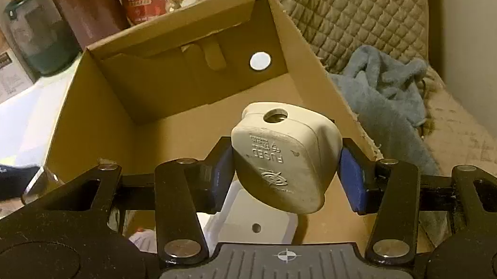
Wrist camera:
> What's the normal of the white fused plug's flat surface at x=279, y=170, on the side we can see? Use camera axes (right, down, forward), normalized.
(-0.44, 0.49, -0.75)
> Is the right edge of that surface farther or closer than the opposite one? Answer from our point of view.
Closer
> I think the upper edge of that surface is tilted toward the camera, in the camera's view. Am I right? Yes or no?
Yes
